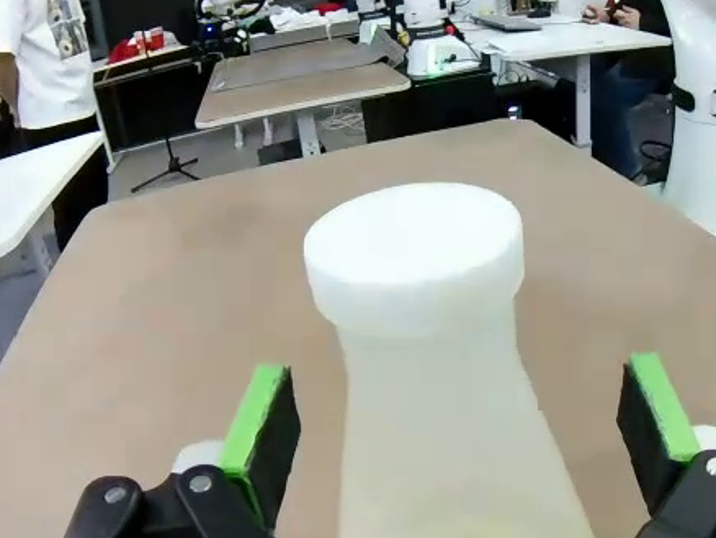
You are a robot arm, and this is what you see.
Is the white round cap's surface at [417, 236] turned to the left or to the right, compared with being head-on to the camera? left
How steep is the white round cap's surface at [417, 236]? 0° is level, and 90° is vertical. 2°
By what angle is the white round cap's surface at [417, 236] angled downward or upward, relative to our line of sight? up by 61°
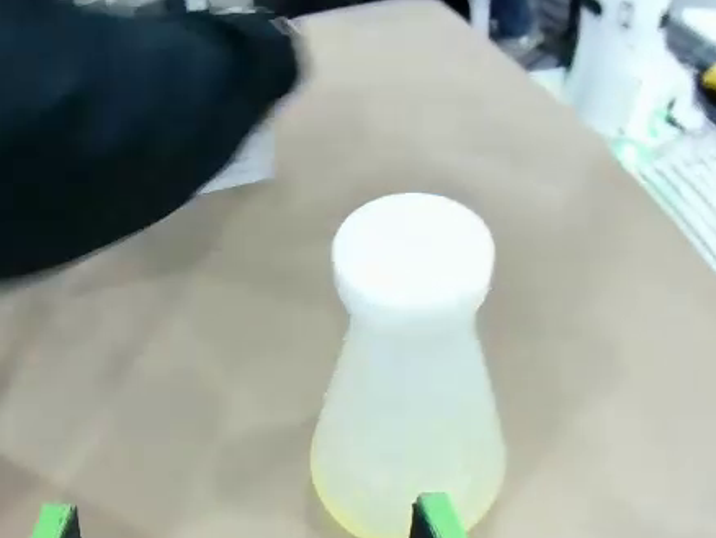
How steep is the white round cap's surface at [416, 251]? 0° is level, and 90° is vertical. 2°
